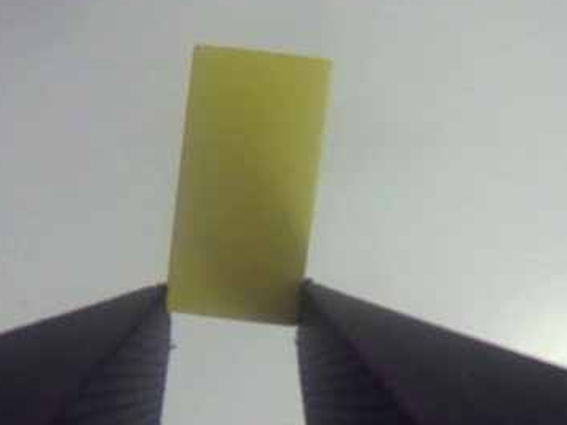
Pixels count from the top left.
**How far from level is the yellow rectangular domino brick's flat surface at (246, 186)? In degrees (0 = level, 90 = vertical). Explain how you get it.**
Normal (right, down, forward): [0.05, 0.14, -0.99]
Up: [0.00, 0.22, -0.97]
Result: 5°

